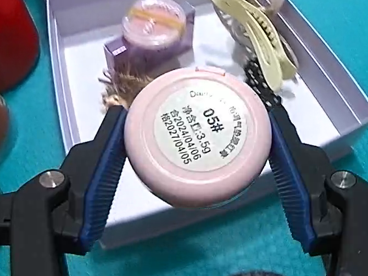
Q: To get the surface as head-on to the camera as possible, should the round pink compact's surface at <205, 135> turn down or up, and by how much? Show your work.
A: Normal (right, down, forward): [0.01, -0.33, -0.94]
Result: Turn it down by 20 degrees.
